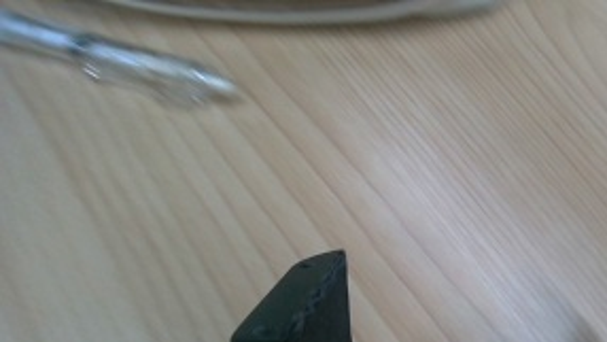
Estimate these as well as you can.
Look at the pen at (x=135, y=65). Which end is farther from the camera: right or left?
Left.
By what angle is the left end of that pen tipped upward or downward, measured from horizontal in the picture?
Up by 17°.
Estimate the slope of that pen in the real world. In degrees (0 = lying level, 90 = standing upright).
3°.
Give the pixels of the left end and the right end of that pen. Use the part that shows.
(x=0, y=23) and (x=236, y=96)
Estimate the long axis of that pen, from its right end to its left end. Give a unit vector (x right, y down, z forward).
[-0.86, -0.26, 0.45]
